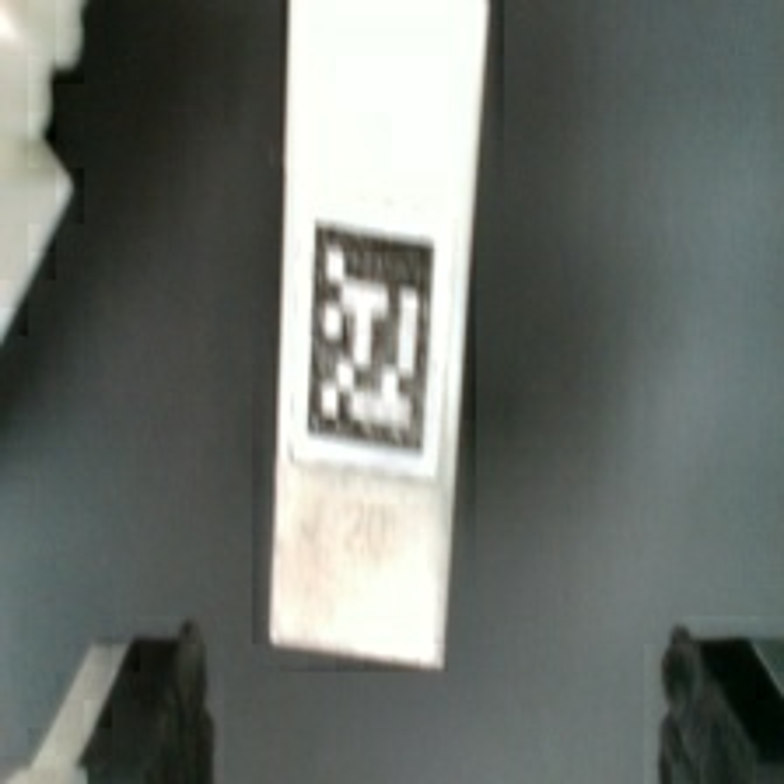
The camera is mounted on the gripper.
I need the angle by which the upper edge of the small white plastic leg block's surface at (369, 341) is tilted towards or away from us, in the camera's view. towards us by 6°
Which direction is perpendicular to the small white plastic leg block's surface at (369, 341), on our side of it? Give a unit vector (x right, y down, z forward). [0.02, 0.15, -0.99]
